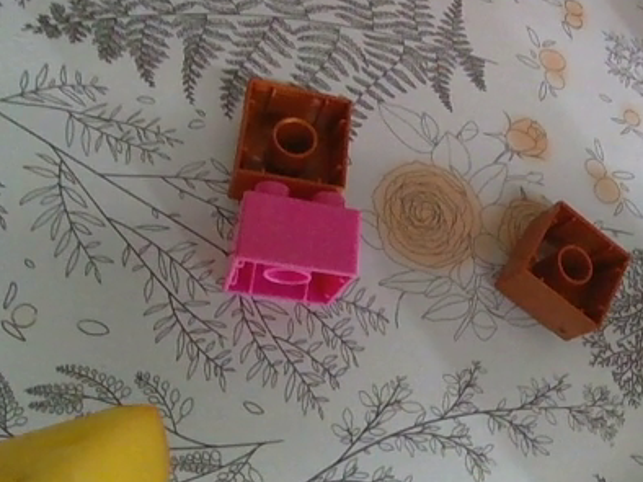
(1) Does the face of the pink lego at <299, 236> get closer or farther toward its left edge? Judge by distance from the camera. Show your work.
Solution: Normal (right, down, forward): [0.20, -0.33, -0.92]
Result: closer
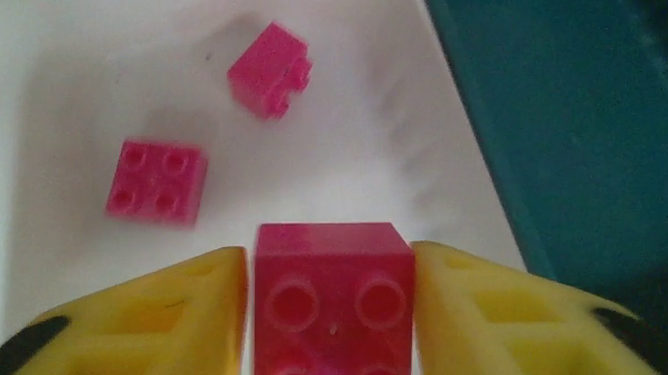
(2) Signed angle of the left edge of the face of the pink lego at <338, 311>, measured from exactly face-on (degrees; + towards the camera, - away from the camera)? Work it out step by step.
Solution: Normal (right, down, forward): [0.08, 0.23, -0.97]
Result: 6
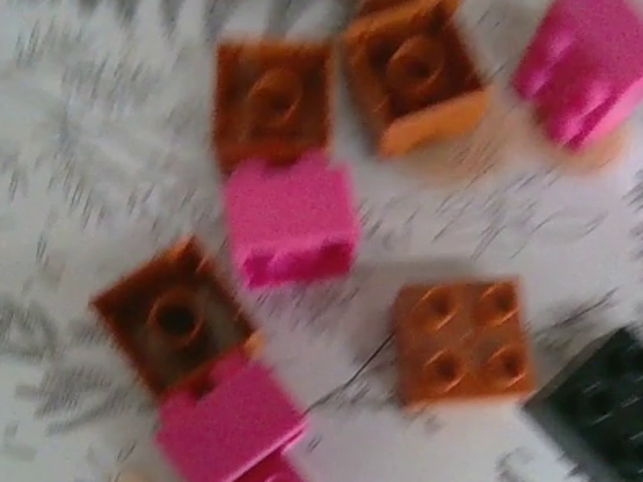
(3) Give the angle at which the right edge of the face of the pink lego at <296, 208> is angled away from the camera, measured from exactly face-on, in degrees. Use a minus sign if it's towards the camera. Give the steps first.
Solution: Normal (right, down, forward): [0.03, -0.38, -0.92]
Result: 0
